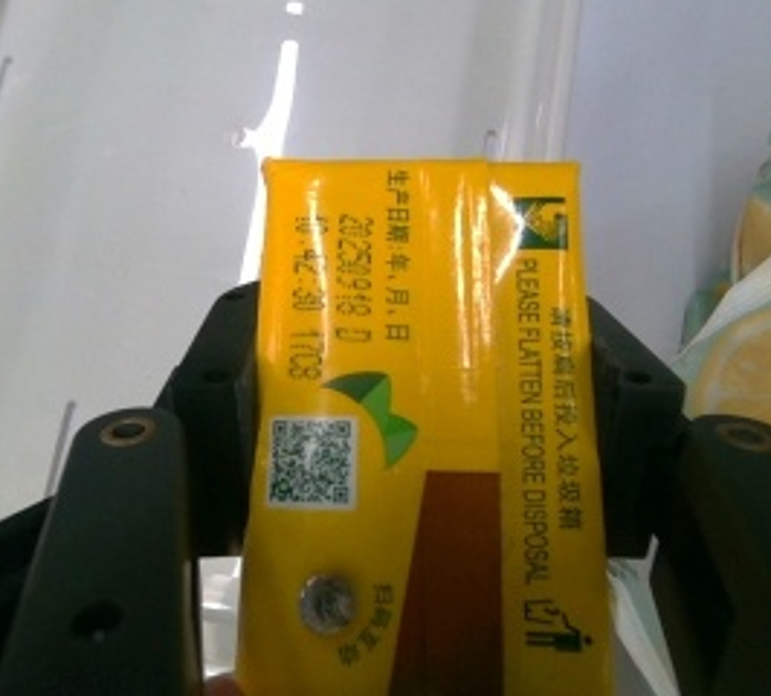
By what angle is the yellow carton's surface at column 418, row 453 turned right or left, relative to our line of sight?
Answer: 4° right
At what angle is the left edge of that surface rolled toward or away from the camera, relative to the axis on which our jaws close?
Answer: 2° away from the camera
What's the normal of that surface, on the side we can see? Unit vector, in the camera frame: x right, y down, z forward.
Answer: [0.01, -0.29, -0.96]
